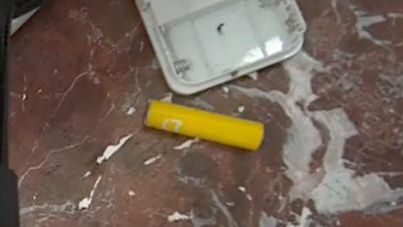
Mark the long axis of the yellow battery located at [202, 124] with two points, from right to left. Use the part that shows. [262, 138] and [147, 112]
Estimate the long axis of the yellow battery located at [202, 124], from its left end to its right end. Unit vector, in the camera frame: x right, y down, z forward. (0.97, 0.22, 0.12)
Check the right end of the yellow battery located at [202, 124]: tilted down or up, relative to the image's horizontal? down
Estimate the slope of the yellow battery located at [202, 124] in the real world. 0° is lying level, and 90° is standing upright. 1 degree
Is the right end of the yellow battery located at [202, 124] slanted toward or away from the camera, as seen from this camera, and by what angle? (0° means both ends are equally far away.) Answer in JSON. {"direction": "away", "degrees": 7}
